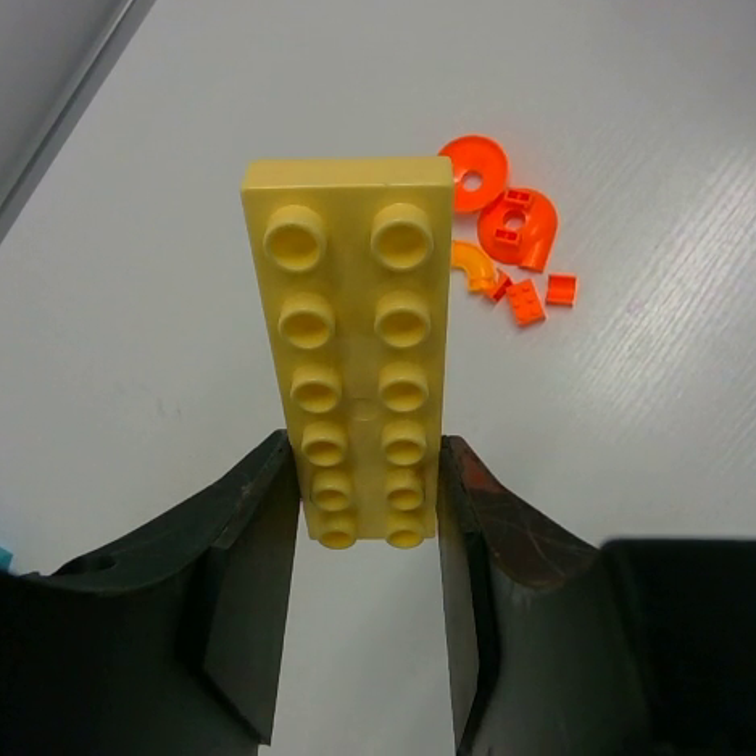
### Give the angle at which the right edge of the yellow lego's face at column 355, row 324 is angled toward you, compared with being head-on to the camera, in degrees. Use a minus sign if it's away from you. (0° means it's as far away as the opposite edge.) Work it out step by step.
Normal (right, down, forward): x=-0.02, y=0.67, z=-0.74
Result: 3

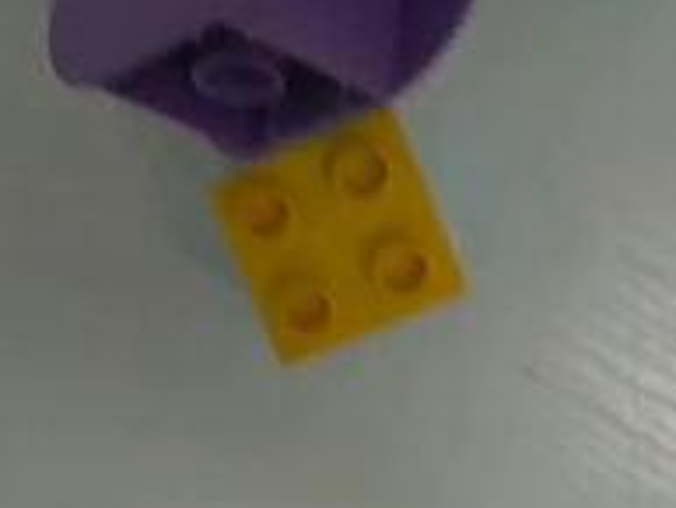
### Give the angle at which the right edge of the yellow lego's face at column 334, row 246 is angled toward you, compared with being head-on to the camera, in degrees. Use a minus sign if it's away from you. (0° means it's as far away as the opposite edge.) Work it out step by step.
Normal (right, down, forward): x=-0.03, y=0.11, z=-0.99
Result: 2

